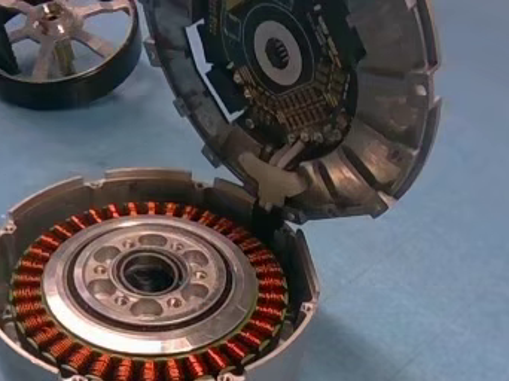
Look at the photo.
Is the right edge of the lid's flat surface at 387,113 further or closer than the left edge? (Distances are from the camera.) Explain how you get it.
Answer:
Normal (right, down, forward): [-0.74, 0.47, -0.48]
Result: closer
